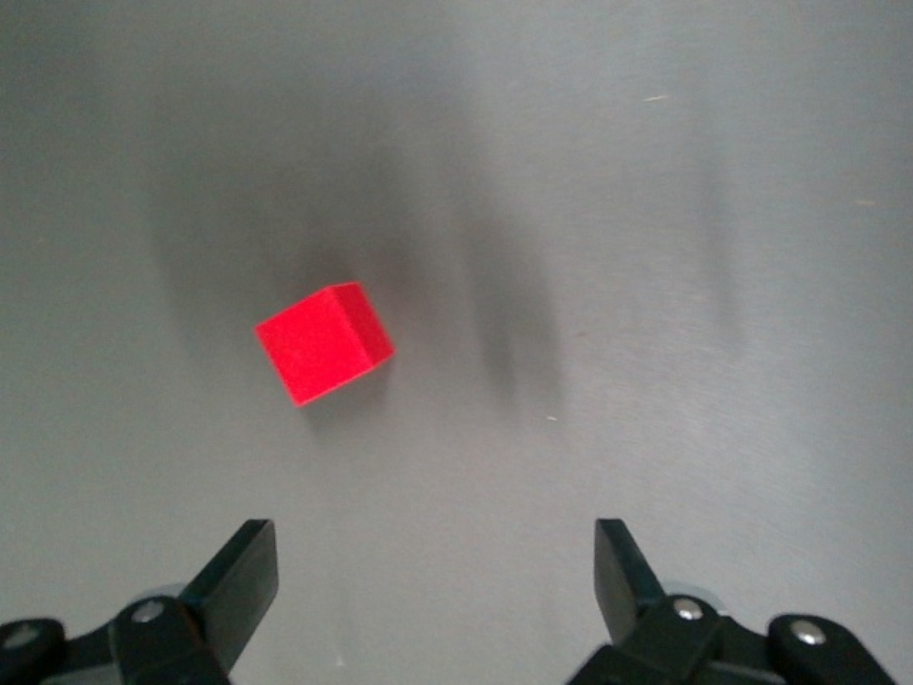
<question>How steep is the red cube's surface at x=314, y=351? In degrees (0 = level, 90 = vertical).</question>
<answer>2°</answer>
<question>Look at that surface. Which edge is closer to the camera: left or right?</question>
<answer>right</answer>
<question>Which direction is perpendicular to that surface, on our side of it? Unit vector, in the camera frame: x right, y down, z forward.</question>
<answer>[-0.12, 0.12, -0.99]</answer>
